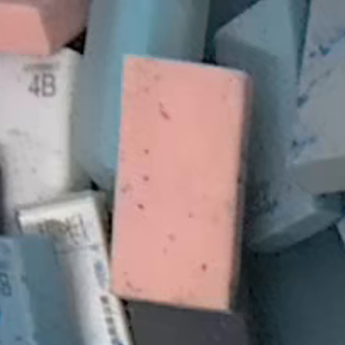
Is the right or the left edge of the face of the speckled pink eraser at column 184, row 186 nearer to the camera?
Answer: The right edge.
